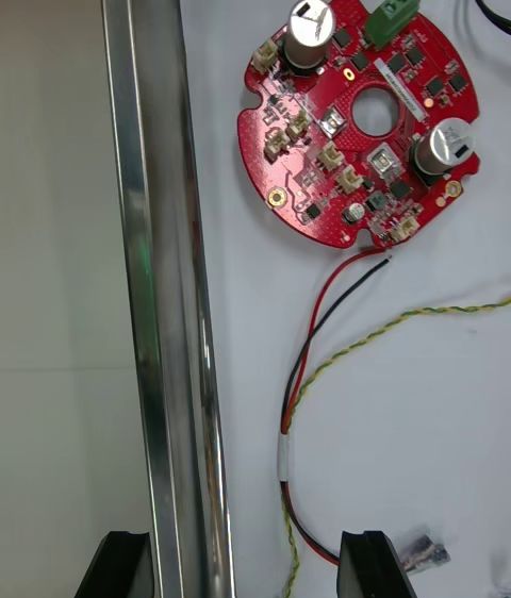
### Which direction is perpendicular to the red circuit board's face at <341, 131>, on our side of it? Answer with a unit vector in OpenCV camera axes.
x=0.05, y=0.01, z=-1.00

